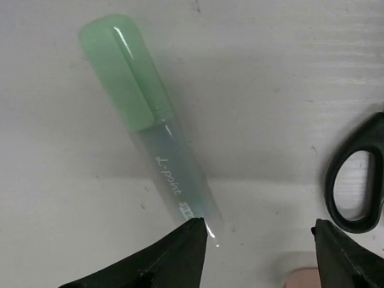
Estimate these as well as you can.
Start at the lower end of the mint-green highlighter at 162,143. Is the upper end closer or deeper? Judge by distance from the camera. Closer.
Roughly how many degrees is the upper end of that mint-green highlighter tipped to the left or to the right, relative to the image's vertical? 27° left.
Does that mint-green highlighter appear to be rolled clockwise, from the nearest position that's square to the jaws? No.
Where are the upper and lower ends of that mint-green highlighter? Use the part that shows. 100,18 and 214,247
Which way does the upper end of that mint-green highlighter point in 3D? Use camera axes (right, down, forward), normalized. [-0.38, -0.88, -0.28]
